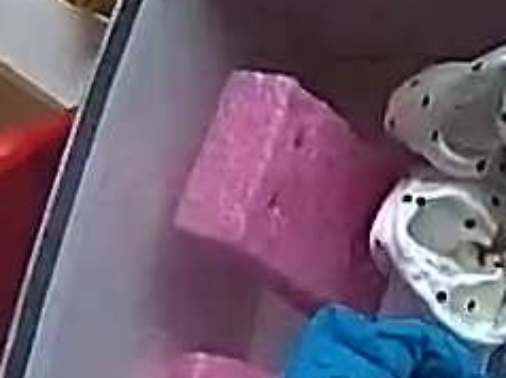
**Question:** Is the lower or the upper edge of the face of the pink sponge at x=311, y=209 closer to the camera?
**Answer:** upper

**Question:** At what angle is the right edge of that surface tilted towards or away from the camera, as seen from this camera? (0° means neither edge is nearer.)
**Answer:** away by 51 degrees

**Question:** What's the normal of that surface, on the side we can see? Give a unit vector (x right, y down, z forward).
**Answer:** [0.74, 0.10, -0.66]

